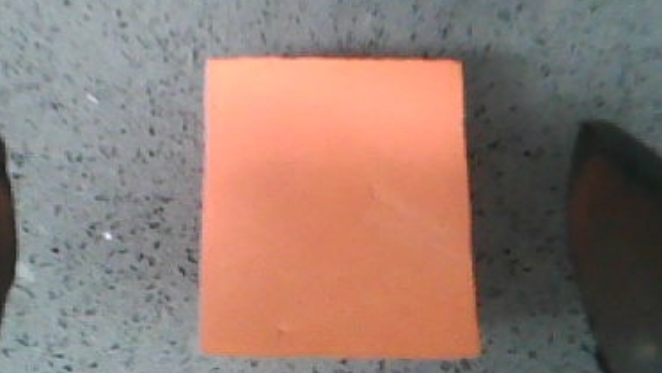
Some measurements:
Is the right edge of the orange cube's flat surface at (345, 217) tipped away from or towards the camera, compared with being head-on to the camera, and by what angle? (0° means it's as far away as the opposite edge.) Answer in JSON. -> {"direction": "away", "degrees": 6}
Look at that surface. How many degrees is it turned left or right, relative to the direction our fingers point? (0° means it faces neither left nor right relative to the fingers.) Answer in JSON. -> {"direction": "right", "degrees": 5}
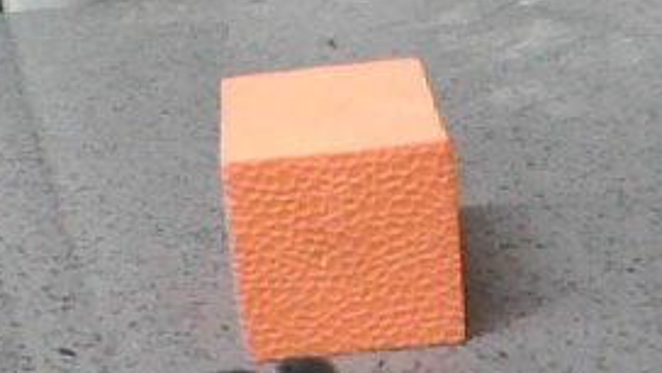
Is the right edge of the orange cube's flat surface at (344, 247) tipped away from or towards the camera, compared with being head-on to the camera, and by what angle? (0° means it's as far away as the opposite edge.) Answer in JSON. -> {"direction": "away", "degrees": 5}
